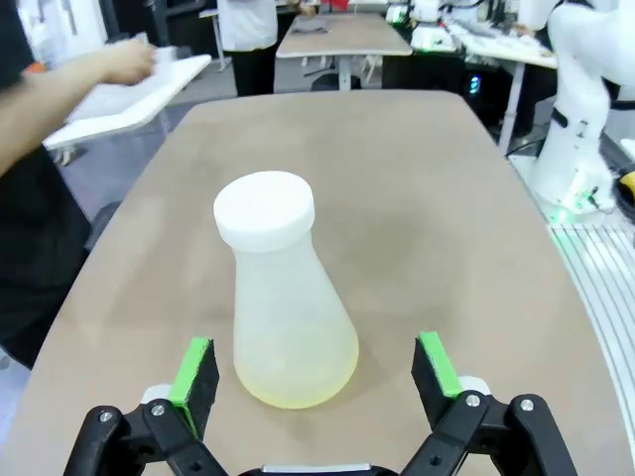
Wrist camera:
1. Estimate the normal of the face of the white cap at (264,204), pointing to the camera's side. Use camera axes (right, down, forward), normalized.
(-0.10, -0.71, -0.69)
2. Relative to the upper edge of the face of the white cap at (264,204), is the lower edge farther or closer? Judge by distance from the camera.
Closer.
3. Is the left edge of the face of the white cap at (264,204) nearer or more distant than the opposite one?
More distant.
